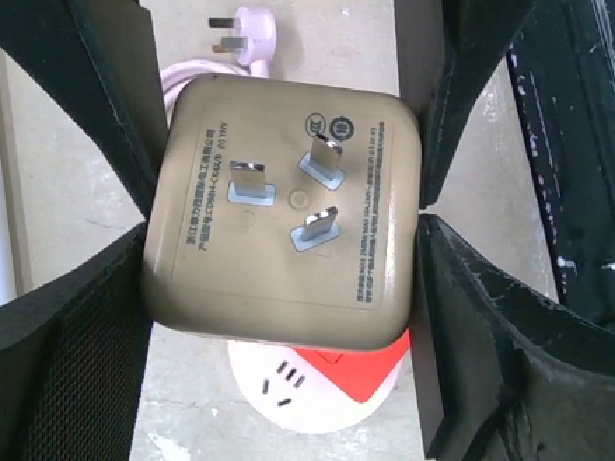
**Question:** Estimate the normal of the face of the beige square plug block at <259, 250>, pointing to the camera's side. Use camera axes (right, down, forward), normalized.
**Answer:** [0.04, -0.18, -0.98]

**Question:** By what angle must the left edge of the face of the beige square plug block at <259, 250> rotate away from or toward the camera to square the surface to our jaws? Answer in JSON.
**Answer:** {"turn": "away", "degrees": 3}

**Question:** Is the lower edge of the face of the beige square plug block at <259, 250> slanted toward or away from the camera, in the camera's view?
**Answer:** Toward

